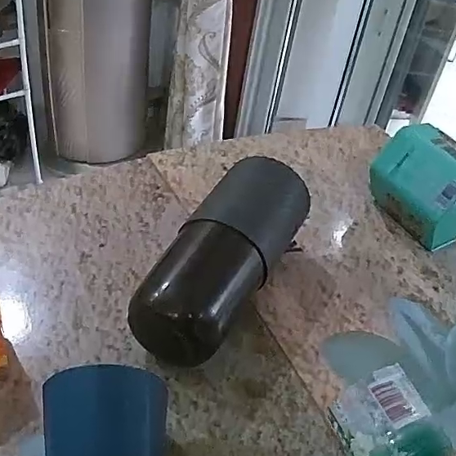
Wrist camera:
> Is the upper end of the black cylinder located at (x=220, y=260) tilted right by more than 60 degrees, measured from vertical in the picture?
No
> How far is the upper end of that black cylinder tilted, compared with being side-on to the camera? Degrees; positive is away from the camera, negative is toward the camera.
37
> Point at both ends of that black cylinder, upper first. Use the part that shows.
(x=291, y=167) and (x=152, y=356)
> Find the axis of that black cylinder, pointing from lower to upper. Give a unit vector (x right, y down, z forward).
[0.47, -0.62, 0.62]
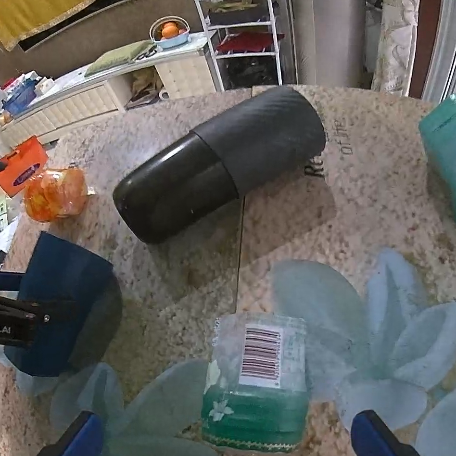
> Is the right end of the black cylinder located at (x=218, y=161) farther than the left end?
Yes
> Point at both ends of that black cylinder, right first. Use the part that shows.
(x=314, y=109) and (x=128, y=226)
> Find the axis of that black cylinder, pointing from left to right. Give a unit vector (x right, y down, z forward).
[0.82, -0.57, 0.08]
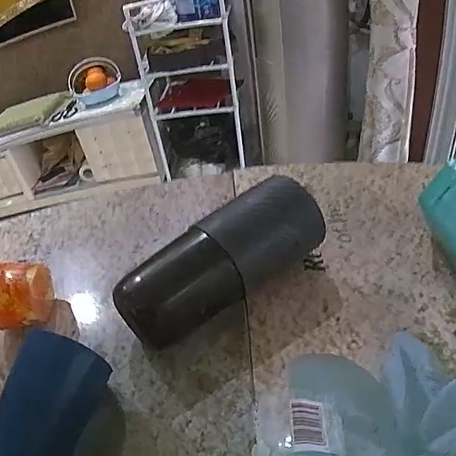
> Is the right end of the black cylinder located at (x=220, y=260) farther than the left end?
Yes
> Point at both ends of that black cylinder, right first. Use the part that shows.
(x=312, y=196) and (x=130, y=328)
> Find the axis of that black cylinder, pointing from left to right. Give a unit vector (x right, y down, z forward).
[0.76, -0.54, 0.36]
